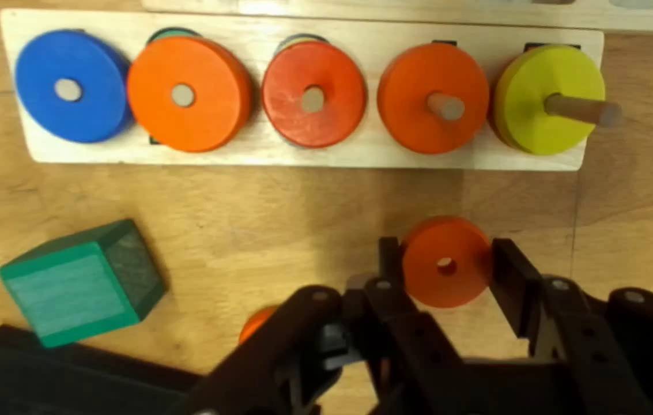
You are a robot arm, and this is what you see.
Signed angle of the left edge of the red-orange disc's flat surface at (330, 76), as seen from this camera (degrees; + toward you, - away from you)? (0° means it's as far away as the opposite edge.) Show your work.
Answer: Normal (right, down, forward): [-0.03, 0.32, -0.95]
Result: -1
